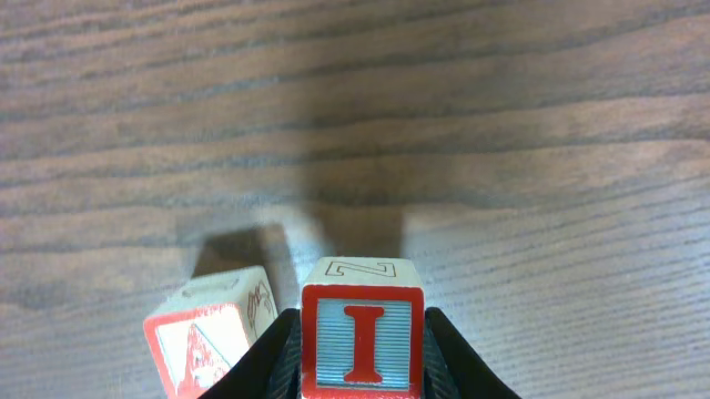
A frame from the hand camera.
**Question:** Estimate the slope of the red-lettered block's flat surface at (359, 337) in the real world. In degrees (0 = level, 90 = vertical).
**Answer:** 16 deg

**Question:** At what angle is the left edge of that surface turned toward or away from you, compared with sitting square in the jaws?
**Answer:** 2 deg away from me

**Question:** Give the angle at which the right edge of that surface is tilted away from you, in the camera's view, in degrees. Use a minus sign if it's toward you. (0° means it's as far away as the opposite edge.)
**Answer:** -1

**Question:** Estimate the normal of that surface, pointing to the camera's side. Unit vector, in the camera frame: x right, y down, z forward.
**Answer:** [-0.03, -0.09, -1.00]

